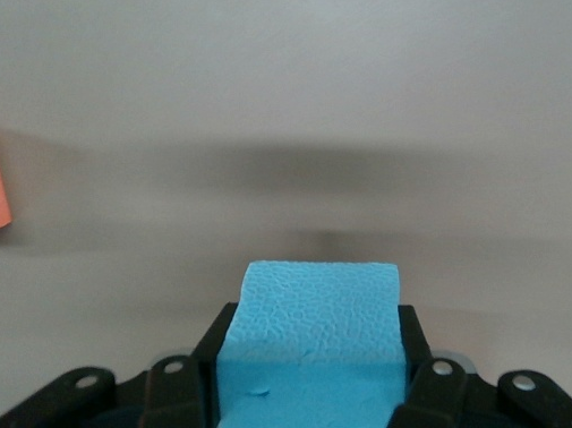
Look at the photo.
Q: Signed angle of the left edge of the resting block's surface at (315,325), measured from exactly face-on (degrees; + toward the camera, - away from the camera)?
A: -1
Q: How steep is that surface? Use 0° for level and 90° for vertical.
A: 81°.
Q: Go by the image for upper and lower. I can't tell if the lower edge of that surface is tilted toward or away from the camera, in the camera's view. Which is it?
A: Toward.
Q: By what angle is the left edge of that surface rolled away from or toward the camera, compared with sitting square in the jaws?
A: 3° toward.
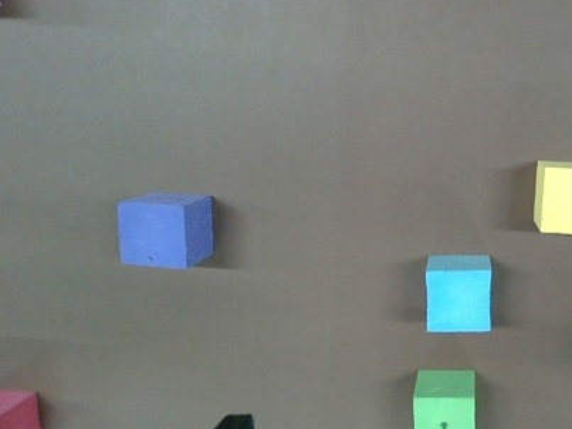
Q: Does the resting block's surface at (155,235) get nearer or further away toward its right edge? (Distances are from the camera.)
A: Nearer.
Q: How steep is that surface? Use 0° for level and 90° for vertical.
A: 1°.
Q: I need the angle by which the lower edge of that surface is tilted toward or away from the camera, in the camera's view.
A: 14° away.
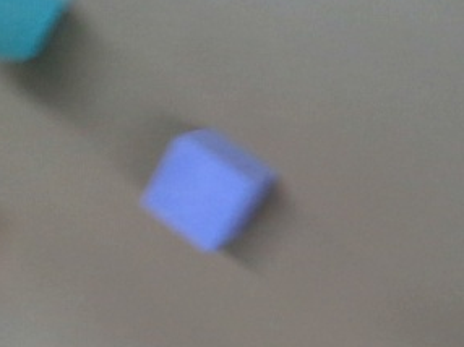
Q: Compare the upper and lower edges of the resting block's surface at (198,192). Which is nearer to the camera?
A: Upper.
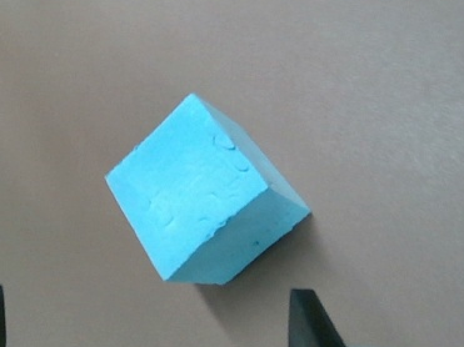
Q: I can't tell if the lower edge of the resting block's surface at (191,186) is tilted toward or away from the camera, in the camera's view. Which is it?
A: Toward.
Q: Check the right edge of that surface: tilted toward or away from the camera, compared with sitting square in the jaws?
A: Toward.
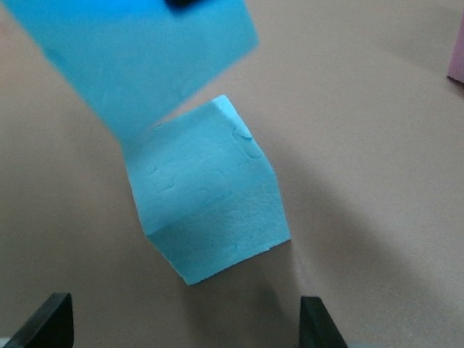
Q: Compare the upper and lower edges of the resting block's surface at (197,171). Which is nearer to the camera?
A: Lower.
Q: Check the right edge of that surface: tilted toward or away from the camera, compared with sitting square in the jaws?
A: Toward.
